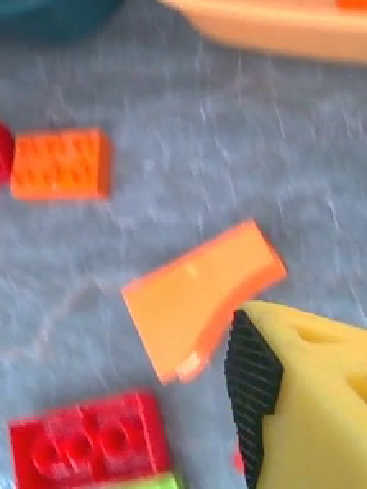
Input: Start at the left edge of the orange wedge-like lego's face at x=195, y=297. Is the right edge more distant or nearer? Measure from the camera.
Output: nearer
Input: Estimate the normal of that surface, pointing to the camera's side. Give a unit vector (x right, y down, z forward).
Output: x=-0.27, y=-0.17, z=-0.95
